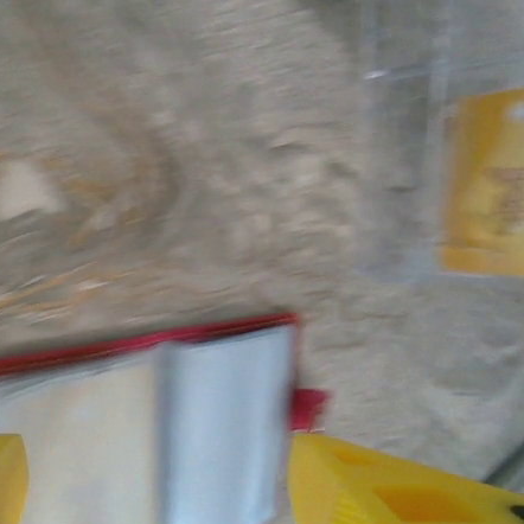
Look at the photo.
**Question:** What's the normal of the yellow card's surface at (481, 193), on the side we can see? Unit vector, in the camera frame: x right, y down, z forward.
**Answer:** (-0.60, 0.09, -0.79)

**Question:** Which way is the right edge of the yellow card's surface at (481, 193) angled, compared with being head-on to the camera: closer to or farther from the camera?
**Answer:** closer to the camera

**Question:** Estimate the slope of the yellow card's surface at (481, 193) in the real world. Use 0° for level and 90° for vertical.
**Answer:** 84°

